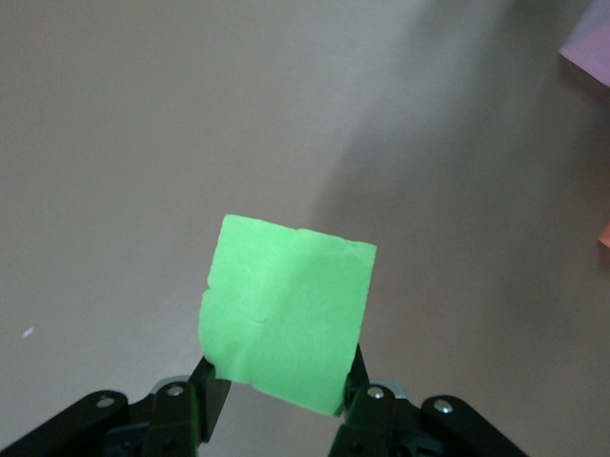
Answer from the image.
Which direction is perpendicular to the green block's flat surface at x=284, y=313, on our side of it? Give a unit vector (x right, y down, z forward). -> [-0.07, -0.24, -0.97]
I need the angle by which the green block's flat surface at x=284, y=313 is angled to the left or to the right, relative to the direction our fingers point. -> 3° to the left.
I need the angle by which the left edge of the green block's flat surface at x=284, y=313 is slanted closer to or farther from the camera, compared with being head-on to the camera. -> 7° farther from the camera.
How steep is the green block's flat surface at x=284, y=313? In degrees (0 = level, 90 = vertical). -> 14°.
